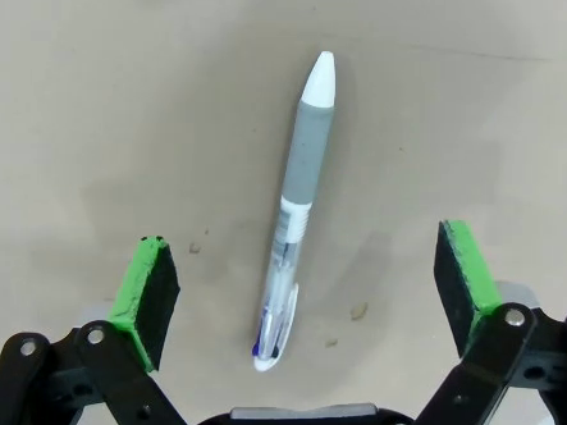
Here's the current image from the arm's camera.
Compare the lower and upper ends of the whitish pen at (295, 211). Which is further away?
The lower end
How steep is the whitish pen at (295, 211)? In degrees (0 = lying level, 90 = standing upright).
0 degrees
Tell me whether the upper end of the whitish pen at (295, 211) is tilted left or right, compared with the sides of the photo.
Right
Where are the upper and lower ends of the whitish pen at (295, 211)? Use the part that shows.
(325, 51) and (264, 371)
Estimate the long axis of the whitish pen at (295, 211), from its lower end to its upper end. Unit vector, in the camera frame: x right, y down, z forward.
x=0.15, y=-0.82, z=-0.55
